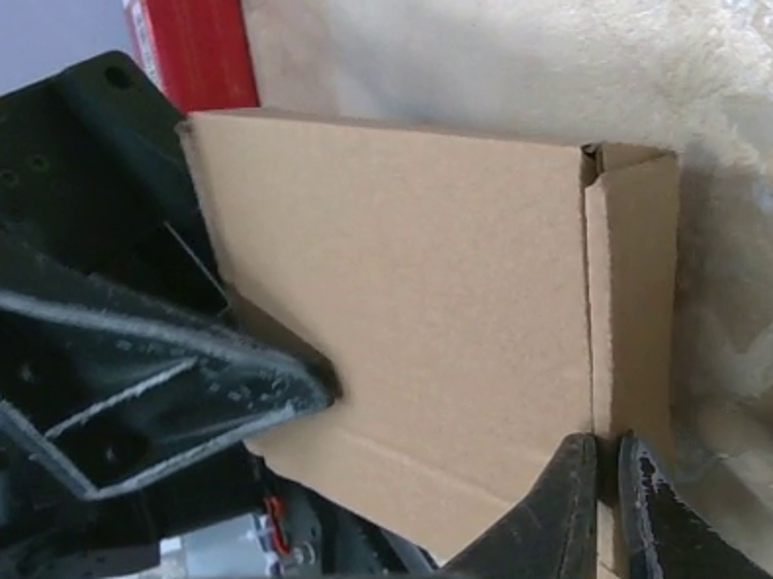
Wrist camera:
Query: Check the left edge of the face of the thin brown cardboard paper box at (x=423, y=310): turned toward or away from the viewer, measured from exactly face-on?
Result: away
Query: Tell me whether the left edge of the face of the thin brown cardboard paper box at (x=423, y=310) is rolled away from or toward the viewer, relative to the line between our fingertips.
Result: away
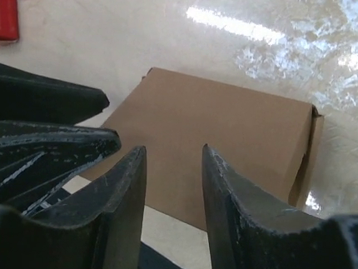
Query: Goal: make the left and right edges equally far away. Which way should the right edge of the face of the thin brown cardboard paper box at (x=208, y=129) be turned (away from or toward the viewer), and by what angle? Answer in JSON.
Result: {"turn": "away", "degrees": 8}
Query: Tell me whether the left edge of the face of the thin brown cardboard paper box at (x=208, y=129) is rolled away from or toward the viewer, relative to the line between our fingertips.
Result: away
